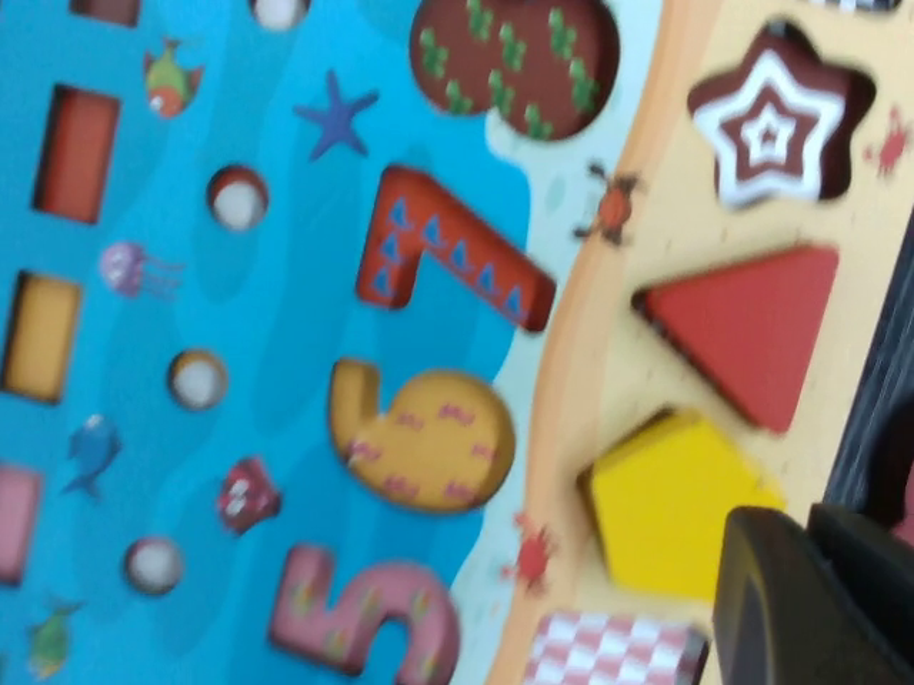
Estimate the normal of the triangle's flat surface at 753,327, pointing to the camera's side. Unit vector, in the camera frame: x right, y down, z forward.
x=-0.02, y=0.06, z=-1.00
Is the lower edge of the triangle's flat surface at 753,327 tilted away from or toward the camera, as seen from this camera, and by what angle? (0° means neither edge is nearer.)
away by 3°
